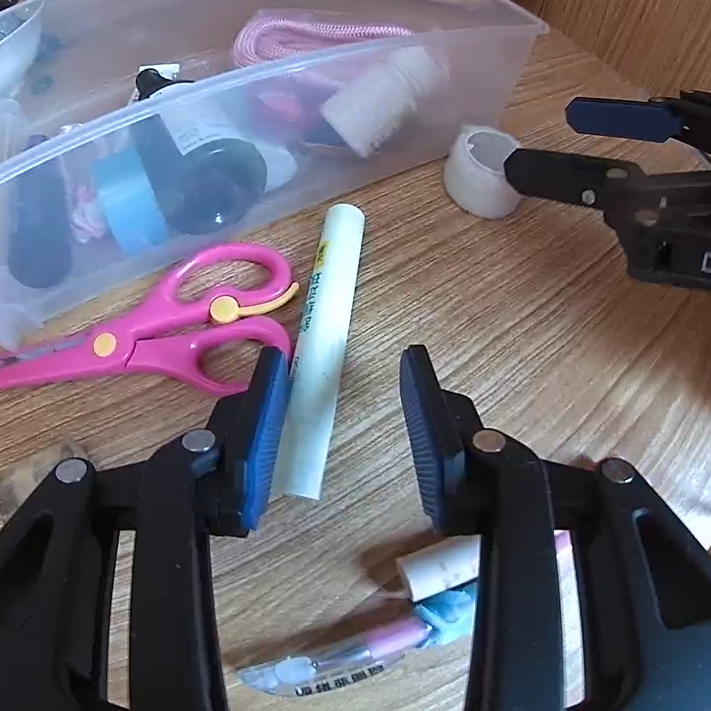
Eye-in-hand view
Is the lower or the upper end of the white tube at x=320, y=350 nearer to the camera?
The lower end.
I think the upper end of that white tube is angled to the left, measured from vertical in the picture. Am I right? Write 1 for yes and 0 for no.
0
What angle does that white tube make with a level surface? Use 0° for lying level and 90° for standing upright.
1 degree.
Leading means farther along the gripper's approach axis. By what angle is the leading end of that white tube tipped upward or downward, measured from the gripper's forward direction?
Upward by 39 degrees.
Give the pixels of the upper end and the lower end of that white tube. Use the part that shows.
x=347, y=204 and x=294, y=495
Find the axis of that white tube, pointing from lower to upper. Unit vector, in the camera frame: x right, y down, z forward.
x=0.13, y=-0.92, z=0.37
